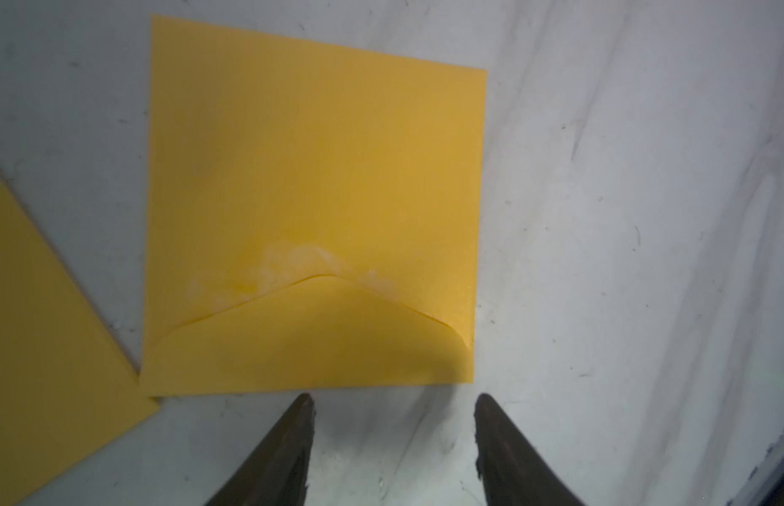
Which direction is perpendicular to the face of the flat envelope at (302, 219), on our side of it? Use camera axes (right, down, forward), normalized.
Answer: (0.16, 0.04, -0.99)
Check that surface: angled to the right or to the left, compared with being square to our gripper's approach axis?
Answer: right
